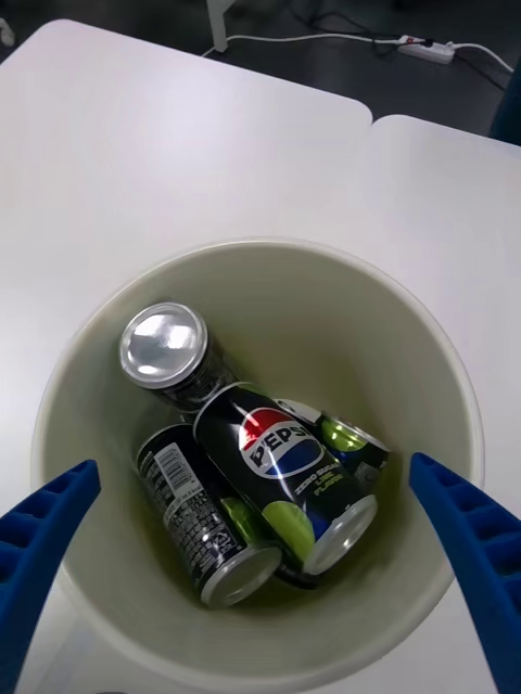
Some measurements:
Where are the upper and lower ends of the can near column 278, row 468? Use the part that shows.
column 215, row 395 and column 349, row 548

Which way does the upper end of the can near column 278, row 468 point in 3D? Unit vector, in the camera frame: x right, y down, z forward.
x=-0.60, y=-0.56, z=0.57

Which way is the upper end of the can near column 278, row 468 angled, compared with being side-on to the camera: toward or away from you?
Away.

